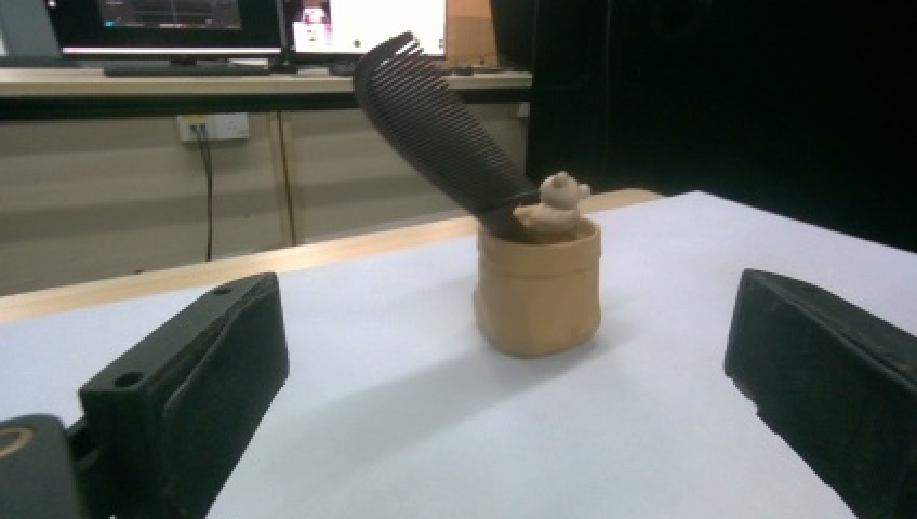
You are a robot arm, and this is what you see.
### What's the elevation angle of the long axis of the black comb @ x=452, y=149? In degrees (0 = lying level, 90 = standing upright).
45 degrees.

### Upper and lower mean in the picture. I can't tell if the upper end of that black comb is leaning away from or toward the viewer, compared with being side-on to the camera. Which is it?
Toward the viewer.

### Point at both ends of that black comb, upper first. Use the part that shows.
x=366, y=55 and x=532, y=236

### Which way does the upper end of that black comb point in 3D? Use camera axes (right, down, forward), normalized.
[-0.60, -0.53, -0.60]

